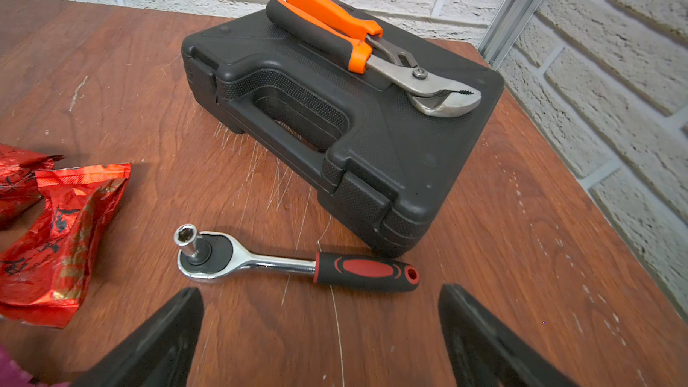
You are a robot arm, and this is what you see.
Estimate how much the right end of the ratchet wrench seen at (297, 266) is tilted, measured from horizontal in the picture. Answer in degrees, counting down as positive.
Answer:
6
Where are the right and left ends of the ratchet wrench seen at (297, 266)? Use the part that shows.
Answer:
(419, 279) and (169, 251)
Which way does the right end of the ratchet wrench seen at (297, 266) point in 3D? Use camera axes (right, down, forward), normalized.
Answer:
x=0.99, y=0.09, z=0.06
